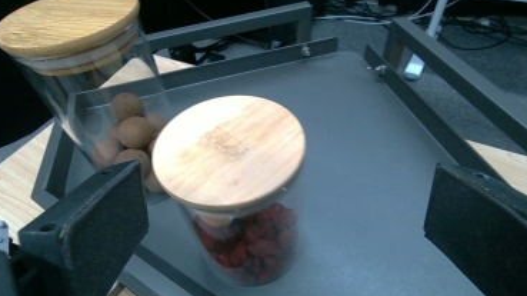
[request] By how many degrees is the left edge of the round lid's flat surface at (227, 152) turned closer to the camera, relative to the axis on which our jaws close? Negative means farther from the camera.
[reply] -5
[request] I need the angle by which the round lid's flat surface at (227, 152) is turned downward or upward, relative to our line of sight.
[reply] Up by 43°.
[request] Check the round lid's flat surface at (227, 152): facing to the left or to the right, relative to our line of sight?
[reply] Left.
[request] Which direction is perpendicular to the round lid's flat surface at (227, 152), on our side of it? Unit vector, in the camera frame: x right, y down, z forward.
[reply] x=-0.07, y=-0.68, z=-0.73
